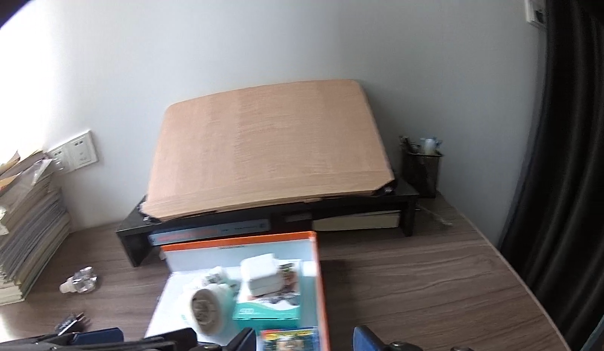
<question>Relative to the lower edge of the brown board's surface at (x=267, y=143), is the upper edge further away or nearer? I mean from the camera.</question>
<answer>further away</answer>
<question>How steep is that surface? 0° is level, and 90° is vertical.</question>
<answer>35°</answer>
